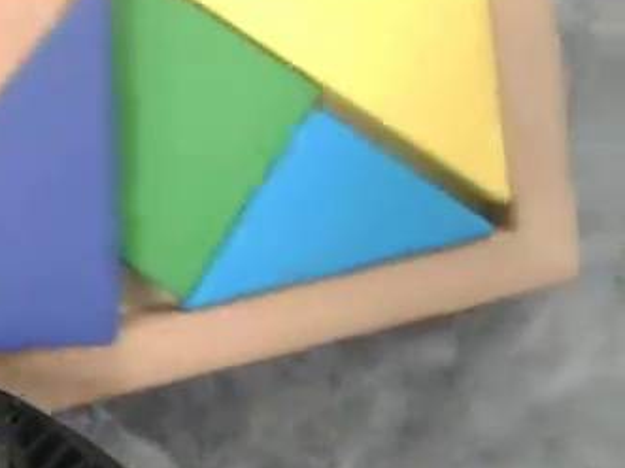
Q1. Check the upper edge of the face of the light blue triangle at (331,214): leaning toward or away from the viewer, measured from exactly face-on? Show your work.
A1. Normal (right, down, forward): x=0.37, y=0.17, z=-0.91
Result: toward

